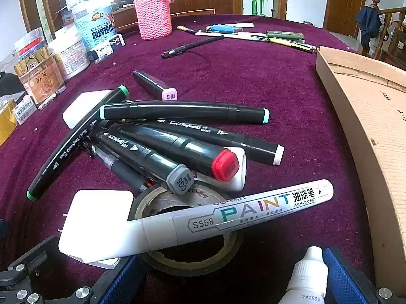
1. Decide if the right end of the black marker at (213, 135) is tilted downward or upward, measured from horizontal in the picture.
Down
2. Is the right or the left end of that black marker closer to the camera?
Right
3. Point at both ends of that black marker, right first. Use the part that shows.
(282, 155) and (144, 119)
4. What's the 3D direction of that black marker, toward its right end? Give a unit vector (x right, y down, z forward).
(0.90, 0.26, -0.35)
